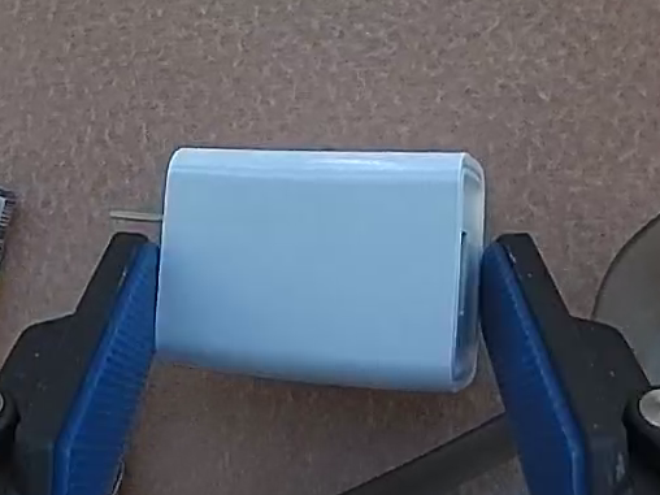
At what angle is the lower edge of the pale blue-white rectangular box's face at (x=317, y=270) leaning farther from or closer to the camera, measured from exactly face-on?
1° farther from the camera

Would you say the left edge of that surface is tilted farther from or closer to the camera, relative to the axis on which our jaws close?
farther from the camera

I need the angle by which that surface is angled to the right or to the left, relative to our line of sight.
14° to the left

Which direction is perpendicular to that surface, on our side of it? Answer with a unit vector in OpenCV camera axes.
(-0.23, 0.00, -0.97)

